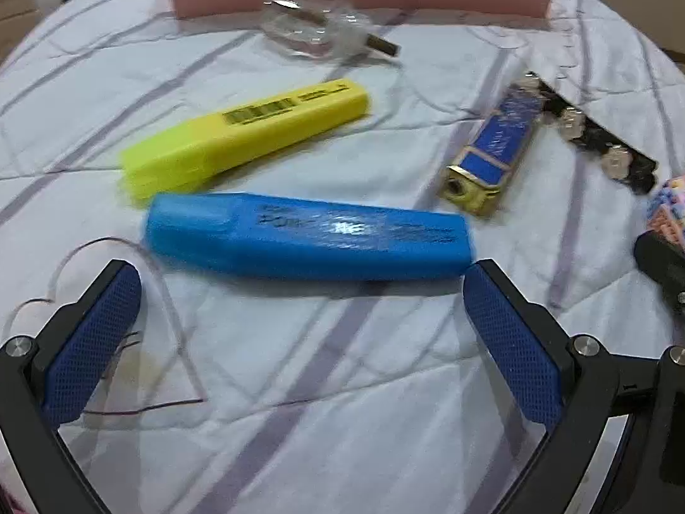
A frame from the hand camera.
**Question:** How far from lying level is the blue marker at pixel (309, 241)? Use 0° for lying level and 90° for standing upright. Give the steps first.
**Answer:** Ends: right (473, 246); left (146, 224)
Axis, left to right (right, down, forward): [0.99, 0.06, 0.11]
Up: [0.10, -0.48, -0.87]
Result: 1 deg

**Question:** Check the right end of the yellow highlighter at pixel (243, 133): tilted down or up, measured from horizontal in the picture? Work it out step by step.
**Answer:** Ends: right (365, 88); left (122, 179)
Result: up

